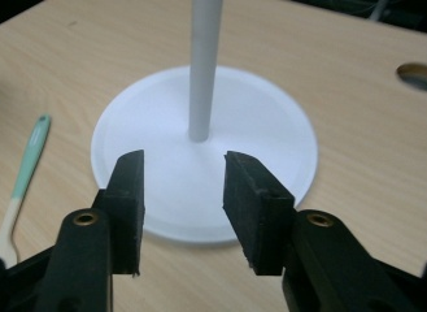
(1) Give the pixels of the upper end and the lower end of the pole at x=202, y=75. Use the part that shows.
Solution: x=207, y=0 and x=198, y=142
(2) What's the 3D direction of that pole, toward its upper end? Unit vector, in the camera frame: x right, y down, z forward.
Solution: [0.08, -0.58, -0.81]
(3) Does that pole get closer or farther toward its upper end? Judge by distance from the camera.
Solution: Closer
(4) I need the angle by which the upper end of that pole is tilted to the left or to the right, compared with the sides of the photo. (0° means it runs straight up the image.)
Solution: To the right by 3°
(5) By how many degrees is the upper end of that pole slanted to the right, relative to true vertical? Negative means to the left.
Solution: 1
